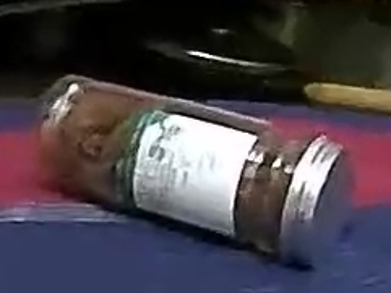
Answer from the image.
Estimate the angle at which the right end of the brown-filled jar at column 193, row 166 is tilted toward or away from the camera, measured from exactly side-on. 26° toward the camera.
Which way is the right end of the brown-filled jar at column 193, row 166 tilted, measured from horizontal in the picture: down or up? Down.
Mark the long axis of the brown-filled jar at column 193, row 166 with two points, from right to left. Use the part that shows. column 347, row 216 and column 37, row 119
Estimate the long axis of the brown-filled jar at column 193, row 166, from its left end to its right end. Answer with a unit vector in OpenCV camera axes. (0.87, 0.25, -0.43)
